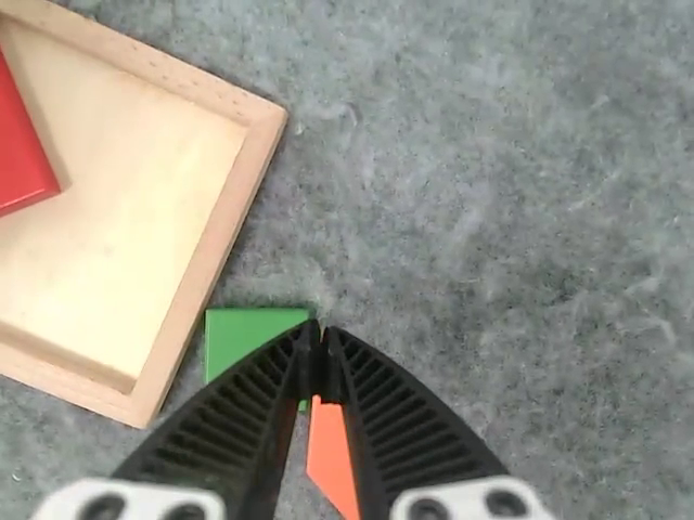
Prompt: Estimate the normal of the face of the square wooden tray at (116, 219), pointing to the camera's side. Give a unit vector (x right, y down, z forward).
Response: [0.02, 0.02, -1.00]

